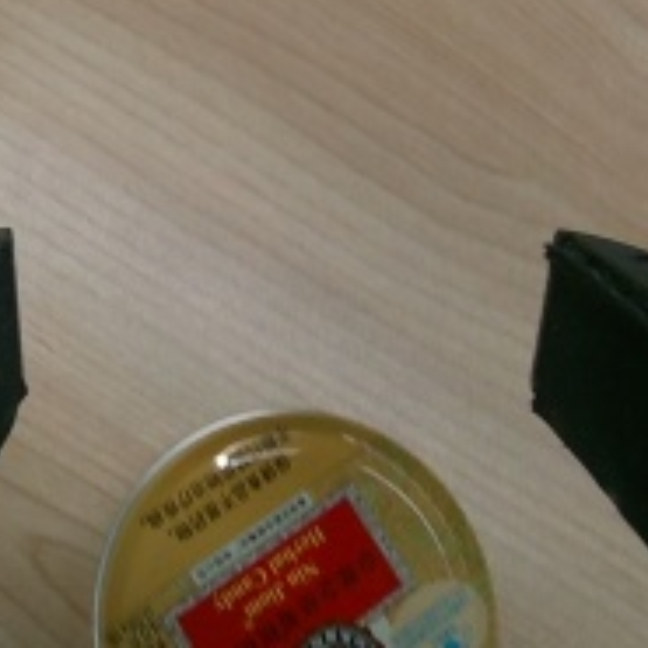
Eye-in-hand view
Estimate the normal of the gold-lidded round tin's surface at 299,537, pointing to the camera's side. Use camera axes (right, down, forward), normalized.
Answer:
(0.27, -0.20, -0.94)
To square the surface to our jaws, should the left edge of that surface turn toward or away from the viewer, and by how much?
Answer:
turn it 8 deg away from the viewer
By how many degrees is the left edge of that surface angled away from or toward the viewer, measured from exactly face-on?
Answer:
14 deg toward
